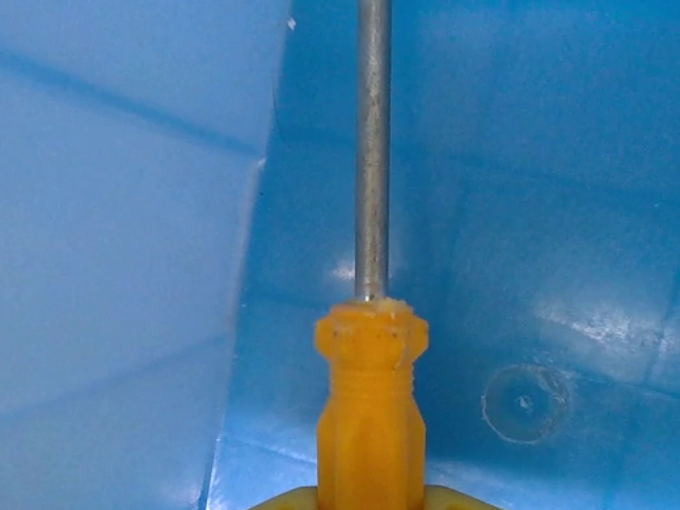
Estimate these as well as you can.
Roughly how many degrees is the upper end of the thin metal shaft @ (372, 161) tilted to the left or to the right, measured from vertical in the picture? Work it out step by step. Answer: Ends: upper (375, 0); lower (369, 299)
Result: 1° to the right
